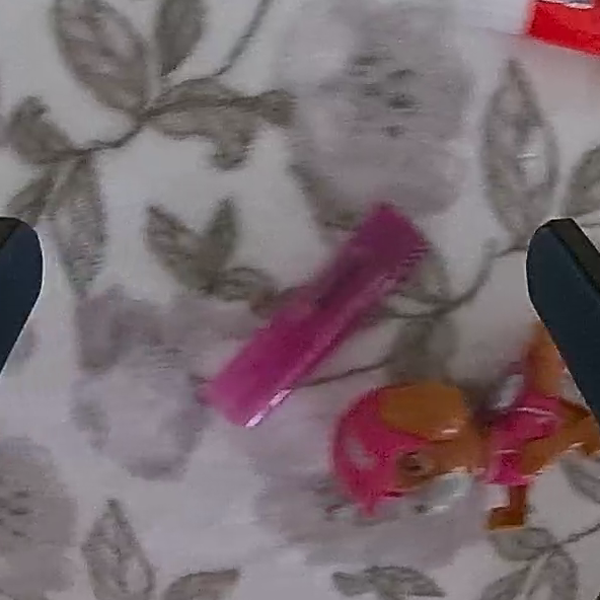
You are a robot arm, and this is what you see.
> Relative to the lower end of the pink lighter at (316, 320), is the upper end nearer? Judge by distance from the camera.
yes
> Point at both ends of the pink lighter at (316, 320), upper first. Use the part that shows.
(408, 220) and (219, 414)
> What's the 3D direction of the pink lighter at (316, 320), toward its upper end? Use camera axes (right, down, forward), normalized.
(0.68, -0.72, -0.15)
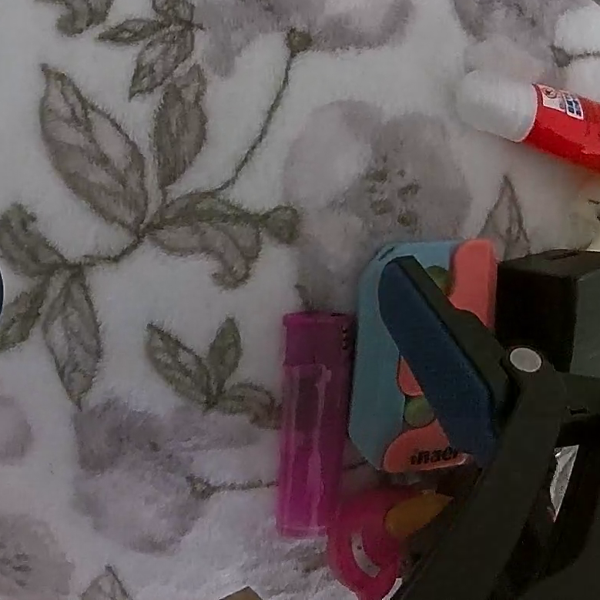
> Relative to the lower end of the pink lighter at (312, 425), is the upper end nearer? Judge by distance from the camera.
yes
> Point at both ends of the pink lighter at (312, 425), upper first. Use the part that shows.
(317, 312) and (301, 537)
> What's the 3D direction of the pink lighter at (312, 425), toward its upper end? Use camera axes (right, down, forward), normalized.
(-0.01, -0.99, -0.17)
